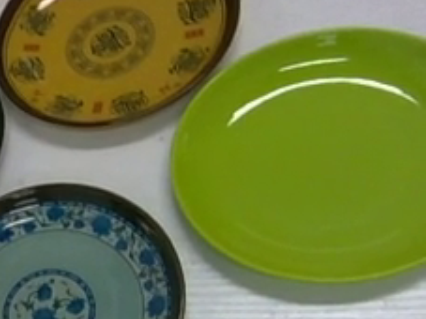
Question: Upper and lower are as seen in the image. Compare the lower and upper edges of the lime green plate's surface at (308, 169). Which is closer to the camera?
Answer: lower

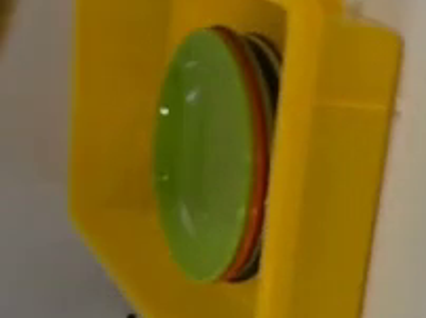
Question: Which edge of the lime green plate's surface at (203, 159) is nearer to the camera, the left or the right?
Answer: right

